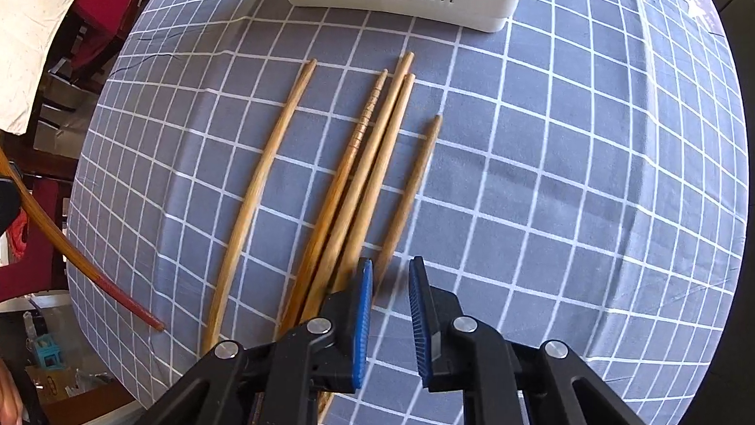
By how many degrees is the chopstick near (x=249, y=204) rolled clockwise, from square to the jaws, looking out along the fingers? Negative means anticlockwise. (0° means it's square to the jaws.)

24

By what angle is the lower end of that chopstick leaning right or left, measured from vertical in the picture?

Left by 20 degrees

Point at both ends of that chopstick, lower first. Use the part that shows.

(x=207, y=356) and (x=314, y=59)

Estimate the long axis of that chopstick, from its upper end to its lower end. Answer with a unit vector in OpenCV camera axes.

x=-0.39, y=0.92, z=0.05

